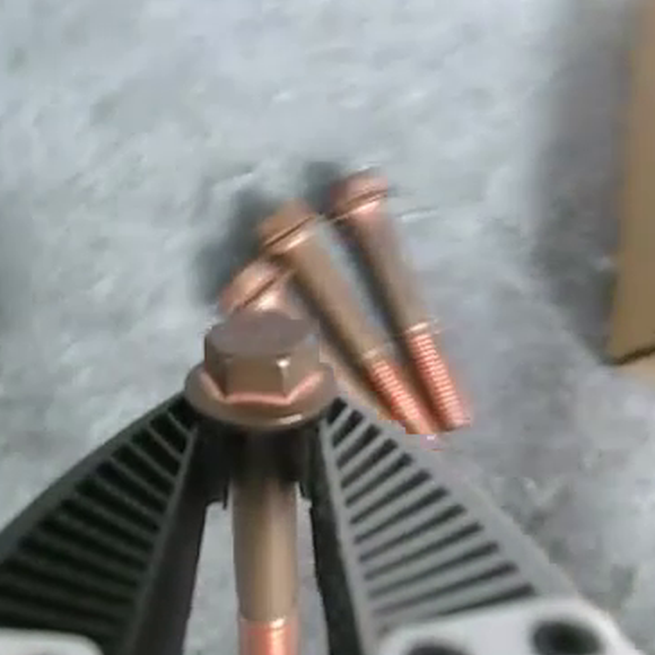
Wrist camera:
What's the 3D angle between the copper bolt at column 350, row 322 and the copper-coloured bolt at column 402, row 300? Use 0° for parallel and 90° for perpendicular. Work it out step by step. Ends: upper column 276, row 210; lower column 426, row 437
Axis, lower to upper (right, down, forward): [-0.55, -0.83, -0.08]
Other ends: upper column 349, row 176; lower column 457, row 428
Other axis, lower to upper: [-0.38, -0.92, 0.07]
Result: 14 deg
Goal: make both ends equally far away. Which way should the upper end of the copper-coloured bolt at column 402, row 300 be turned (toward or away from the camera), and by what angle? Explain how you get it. Ends: upper column 349, row 176; lower column 457, row 428
Axis, lower to upper (right, down, forward): [-0.38, -0.92, 0.07]
Result: turn it toward the camera by 4 deg
